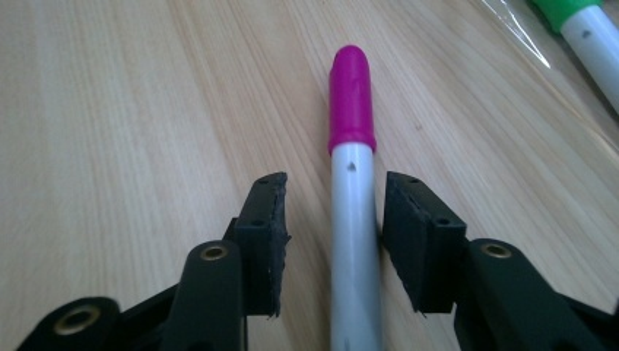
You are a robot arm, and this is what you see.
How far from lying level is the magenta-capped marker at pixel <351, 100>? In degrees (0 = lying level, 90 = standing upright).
4°

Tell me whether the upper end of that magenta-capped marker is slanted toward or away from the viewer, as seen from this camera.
away from the viewer

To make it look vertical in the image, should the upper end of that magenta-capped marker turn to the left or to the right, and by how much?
turn it 3° to the right

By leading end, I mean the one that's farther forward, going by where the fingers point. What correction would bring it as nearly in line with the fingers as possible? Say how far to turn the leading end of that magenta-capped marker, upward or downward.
turn it 45° downward

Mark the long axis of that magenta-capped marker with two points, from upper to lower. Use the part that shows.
<348, 46> and <353, 151>

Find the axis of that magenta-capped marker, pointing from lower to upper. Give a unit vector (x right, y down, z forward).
x=0.02, y=-0.89, z=0.45

